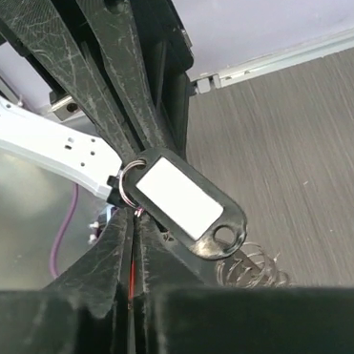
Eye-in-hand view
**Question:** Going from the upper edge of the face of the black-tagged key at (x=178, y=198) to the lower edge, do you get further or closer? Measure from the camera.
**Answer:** closer

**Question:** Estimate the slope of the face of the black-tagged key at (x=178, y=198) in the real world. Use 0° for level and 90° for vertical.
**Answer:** 6 deg

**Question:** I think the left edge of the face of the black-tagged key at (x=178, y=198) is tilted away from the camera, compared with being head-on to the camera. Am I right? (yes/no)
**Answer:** yes

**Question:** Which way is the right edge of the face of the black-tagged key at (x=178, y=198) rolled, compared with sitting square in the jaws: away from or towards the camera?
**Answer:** towards

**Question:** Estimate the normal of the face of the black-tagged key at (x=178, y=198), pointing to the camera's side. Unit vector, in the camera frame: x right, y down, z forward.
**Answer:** (-0.29, -0.42, -0.86)

